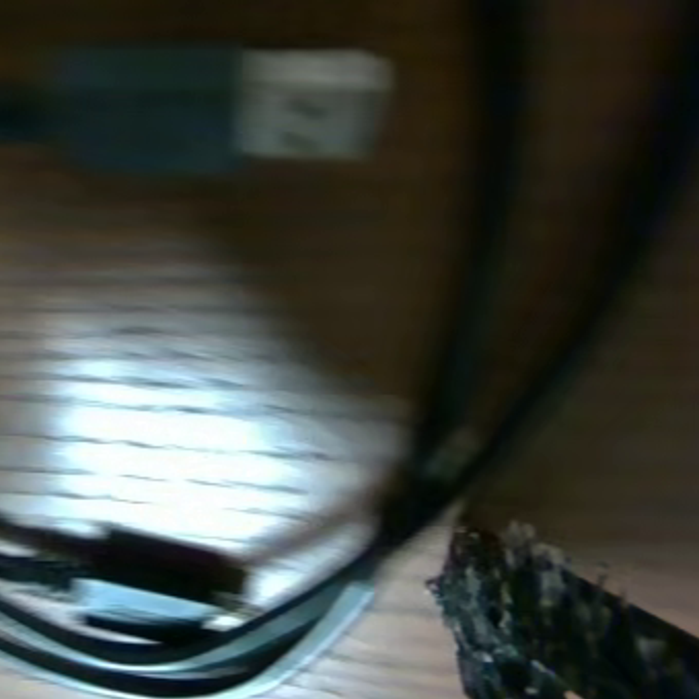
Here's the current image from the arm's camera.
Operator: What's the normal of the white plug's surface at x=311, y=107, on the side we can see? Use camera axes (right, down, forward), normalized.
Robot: x=0.12, y=0.38, z=-0.92
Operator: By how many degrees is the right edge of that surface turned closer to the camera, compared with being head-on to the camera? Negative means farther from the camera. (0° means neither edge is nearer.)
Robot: -4
